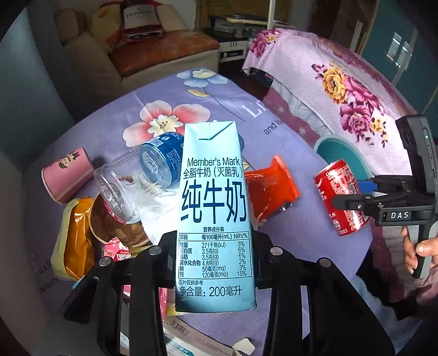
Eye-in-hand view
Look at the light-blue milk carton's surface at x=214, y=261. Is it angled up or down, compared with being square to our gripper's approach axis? Up
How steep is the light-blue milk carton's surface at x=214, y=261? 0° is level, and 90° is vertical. 4 degrees
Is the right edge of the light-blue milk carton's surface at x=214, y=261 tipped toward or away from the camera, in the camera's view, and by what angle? Away from the camera by 1 degree
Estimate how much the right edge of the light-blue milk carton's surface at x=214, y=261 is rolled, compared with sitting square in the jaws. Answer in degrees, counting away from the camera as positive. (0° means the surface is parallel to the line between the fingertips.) 0
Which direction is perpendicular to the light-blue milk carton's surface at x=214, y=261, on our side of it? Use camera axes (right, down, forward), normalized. x=0.05, y=-0.39, z=-0.92
